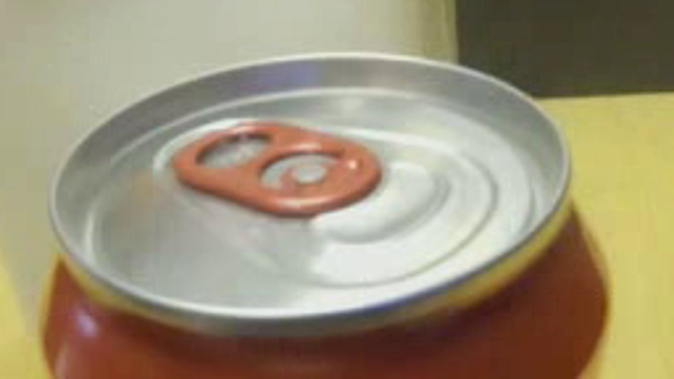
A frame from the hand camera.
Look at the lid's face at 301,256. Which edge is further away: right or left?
Left
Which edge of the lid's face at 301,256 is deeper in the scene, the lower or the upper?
Upper
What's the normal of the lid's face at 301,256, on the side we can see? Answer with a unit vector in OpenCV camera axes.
[-0.10, -0.76, -0.64]
